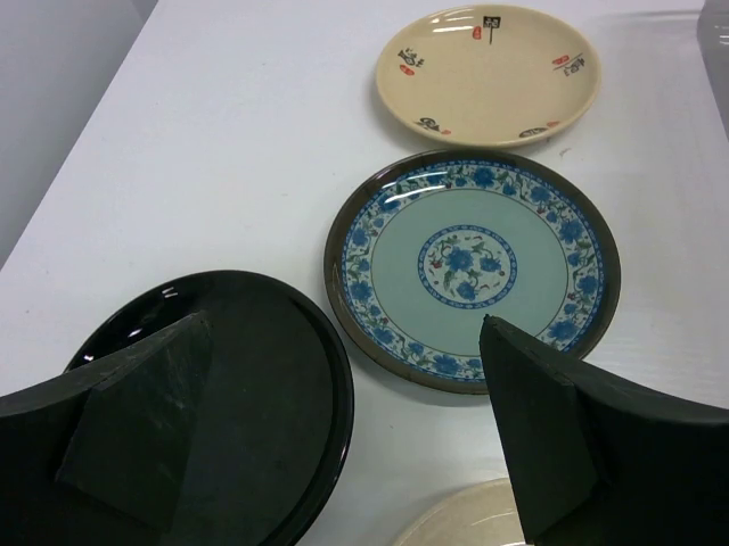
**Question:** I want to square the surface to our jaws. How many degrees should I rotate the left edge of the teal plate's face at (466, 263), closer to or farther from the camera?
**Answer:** turn it closer to the camera by 5°

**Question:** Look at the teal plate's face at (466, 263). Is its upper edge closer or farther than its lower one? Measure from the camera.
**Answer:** farther

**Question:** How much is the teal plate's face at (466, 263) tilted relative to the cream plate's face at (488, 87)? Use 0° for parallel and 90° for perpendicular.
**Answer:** 1°

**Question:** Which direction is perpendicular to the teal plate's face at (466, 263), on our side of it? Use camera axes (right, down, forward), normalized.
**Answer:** [-0.10, -0.50, -0.86]

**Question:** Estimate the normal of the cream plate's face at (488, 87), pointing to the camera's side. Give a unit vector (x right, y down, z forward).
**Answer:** [-0.11, -0.51, -0.85]

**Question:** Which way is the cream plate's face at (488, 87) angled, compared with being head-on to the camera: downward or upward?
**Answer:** upward

